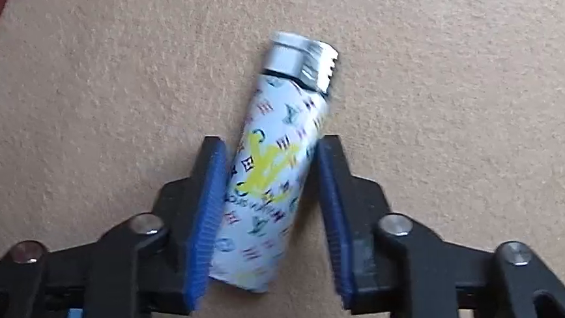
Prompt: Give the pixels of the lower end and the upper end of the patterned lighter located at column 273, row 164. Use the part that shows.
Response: column 236, row 288 and column 309, row 37

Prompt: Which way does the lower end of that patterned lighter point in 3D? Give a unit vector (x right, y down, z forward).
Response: x=-0.27, y=0.96, z=-0.03

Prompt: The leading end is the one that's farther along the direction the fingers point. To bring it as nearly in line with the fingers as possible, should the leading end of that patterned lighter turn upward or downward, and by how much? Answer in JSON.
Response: {"turn": "down", "degrees": 58}

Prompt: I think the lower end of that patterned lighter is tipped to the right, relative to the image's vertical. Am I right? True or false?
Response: False

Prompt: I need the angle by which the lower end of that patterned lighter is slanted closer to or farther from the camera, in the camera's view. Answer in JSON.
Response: {"direction": "closer", "degrees": 1}

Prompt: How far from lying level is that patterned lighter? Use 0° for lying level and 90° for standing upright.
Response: 2°

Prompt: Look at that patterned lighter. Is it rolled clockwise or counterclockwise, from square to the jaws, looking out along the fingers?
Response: CW

